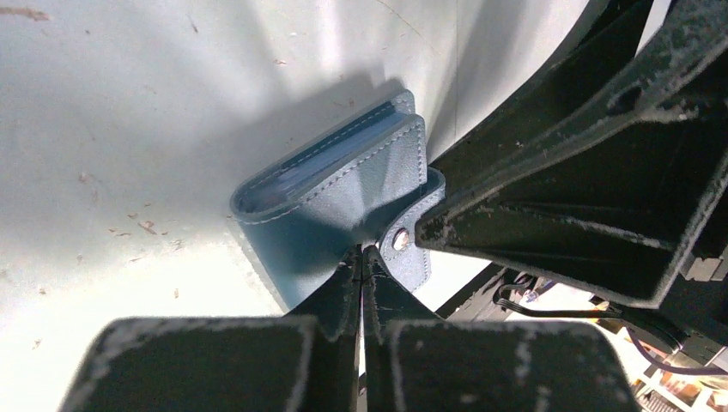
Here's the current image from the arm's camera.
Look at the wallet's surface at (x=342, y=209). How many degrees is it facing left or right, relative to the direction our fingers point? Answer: right by 40°
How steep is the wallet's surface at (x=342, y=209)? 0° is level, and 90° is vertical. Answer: 4°
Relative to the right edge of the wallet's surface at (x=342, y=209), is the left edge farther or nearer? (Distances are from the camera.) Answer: nearer
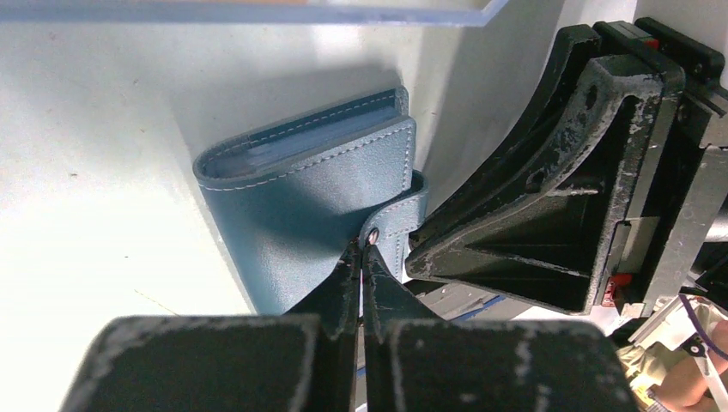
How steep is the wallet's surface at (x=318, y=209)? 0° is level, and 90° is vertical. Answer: 2°
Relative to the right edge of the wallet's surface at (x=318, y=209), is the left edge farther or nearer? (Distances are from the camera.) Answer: nearer
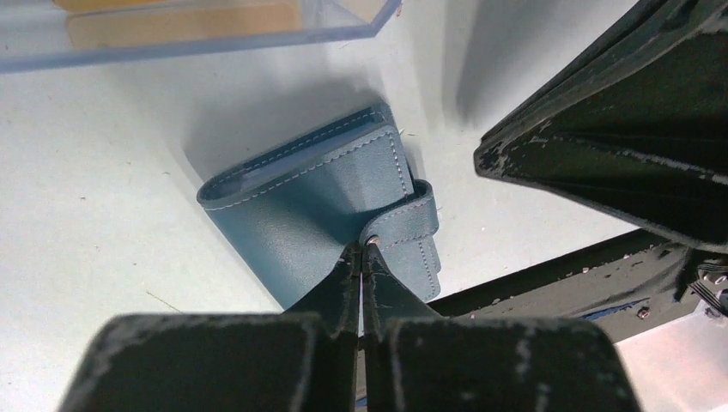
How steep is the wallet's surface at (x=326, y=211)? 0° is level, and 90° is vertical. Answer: 3°
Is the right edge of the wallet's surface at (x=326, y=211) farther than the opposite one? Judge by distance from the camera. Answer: yes
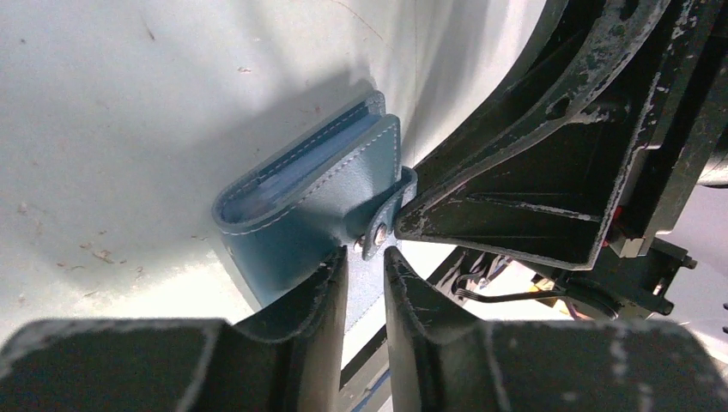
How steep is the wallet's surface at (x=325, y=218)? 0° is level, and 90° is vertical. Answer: 2°
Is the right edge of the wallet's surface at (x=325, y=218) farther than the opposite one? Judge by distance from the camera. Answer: yes
